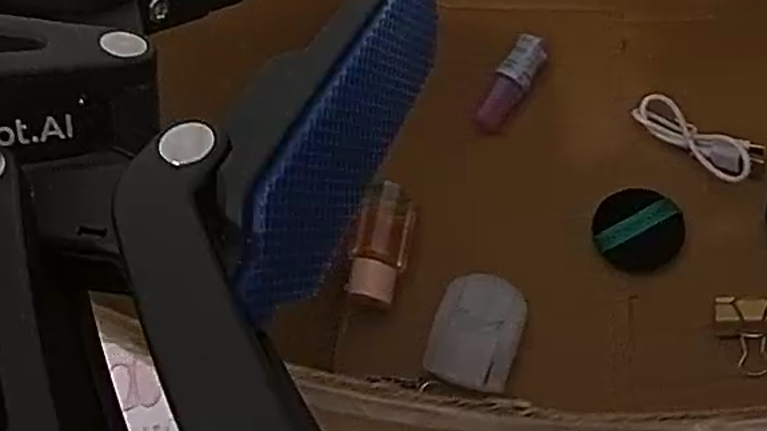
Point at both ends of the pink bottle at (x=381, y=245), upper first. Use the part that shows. (x=398, y=182) and (x=365, y=308)
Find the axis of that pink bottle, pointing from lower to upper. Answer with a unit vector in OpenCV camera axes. (0.27, -0.86, 0.43)
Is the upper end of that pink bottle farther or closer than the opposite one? farther
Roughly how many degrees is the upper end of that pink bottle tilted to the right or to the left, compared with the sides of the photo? 15 degrees to the right
